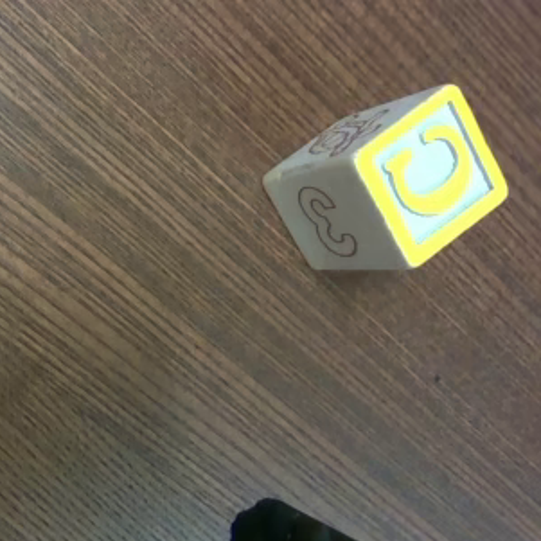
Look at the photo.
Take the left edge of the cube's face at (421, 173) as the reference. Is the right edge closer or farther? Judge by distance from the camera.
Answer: farther
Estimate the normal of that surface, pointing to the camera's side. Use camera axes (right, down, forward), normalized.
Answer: [0.56, -0.02, -0.83]
